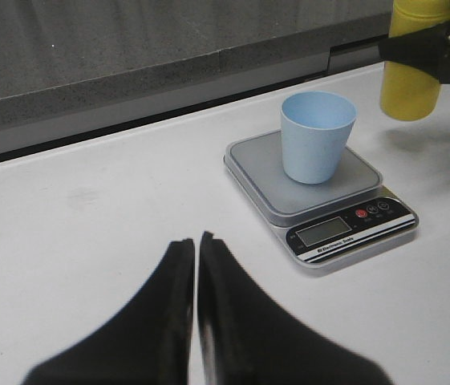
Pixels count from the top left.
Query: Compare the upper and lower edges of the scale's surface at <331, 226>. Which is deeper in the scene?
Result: upper
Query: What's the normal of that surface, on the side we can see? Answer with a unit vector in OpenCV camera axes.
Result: x=0.03, y=-0.65, z=-0.76
